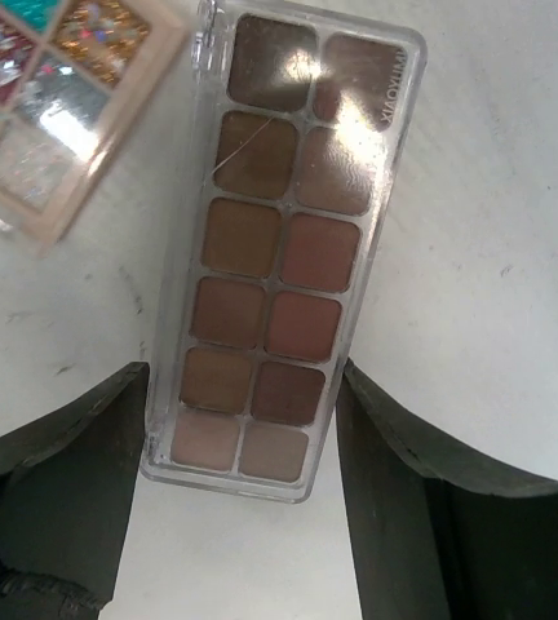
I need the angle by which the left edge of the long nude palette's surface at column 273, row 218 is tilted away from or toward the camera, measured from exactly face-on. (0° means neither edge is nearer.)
1 degree away from the camera.

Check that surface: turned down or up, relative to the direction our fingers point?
Up.

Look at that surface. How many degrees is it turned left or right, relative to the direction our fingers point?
3 degrees left.

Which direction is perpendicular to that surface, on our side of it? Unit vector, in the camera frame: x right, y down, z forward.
x=-0.01, y=0.31, z=-0.95

